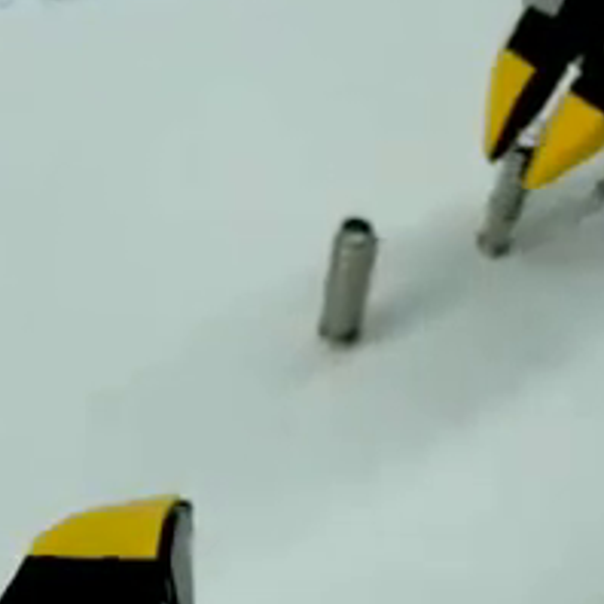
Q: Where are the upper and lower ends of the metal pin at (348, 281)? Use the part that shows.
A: (359, 218) and (337, 344)
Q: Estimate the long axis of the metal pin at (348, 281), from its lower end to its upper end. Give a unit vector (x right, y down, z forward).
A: [0.07, -0.66, -0.75]
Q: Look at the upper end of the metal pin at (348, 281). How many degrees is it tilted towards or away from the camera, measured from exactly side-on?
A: 46° towards
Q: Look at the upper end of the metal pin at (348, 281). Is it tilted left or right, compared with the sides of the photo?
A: right
